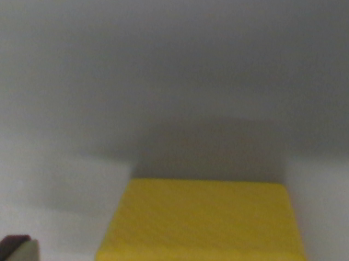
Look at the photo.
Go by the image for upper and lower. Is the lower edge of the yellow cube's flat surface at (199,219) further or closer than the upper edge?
Closer.

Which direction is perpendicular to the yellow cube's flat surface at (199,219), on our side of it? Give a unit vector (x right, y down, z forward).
x=0.05, y=-0.97, z=-0.26

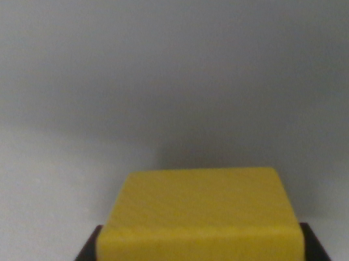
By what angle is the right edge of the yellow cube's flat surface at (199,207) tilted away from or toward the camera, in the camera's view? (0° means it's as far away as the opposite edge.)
Toward by 3 deg.

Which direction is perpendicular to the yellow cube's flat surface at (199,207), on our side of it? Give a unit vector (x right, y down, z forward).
x=-0.04, y=-0.95, z=-0.30

